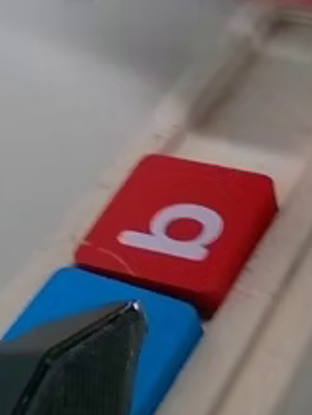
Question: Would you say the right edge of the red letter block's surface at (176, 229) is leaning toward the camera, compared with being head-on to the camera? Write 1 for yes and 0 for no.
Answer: 1

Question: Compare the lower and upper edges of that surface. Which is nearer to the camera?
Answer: the lower edge

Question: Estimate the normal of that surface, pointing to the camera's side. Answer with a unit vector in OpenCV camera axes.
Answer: [-0.24, -0.70, -0.67]

